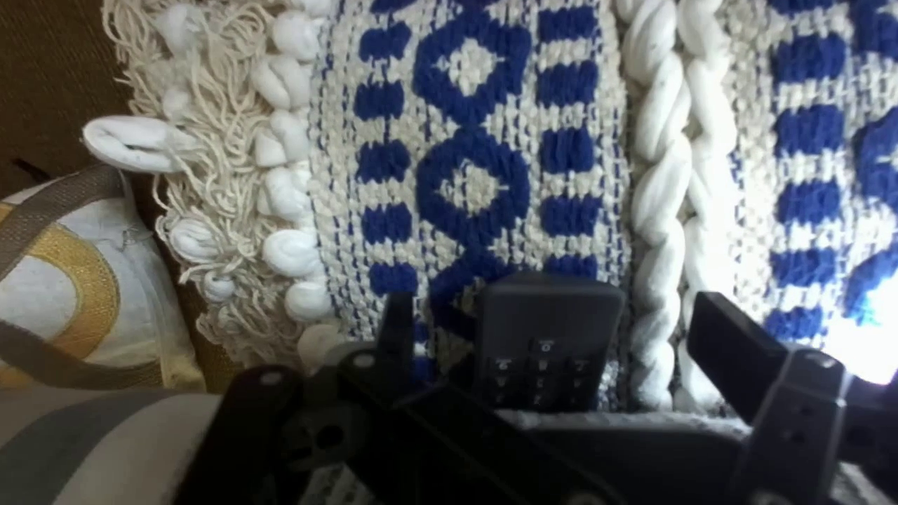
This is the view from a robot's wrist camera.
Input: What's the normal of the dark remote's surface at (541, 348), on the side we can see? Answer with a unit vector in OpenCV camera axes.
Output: x=-0.08, y=0.40, z=-0.91
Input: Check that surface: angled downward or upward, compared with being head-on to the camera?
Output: Downward.
